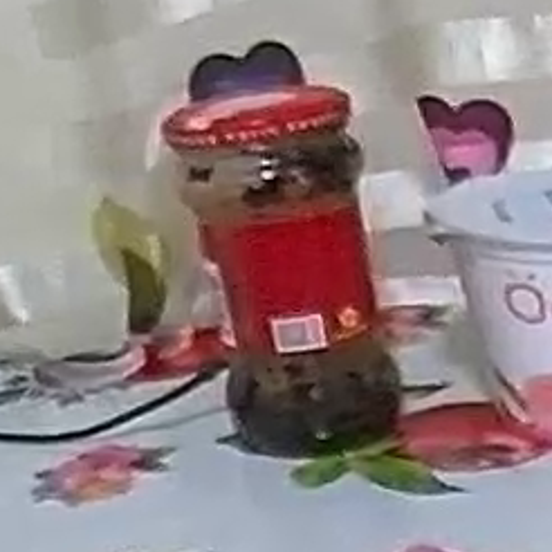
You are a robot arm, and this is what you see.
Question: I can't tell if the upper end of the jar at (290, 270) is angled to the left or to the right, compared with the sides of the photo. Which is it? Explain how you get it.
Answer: Ends: upper (245, 92); lower (331, 451)
Result: to the left

